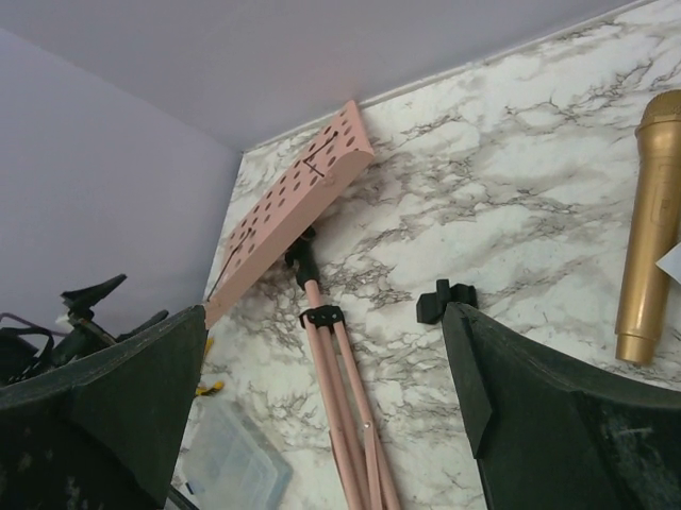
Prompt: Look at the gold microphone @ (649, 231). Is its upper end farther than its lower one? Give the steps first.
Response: Ends: upper (660, 92); lower (639, 364)
Axis, lower to upper (right, down, forward): (0.19, -0.97, 0.16)
Result: Yes.

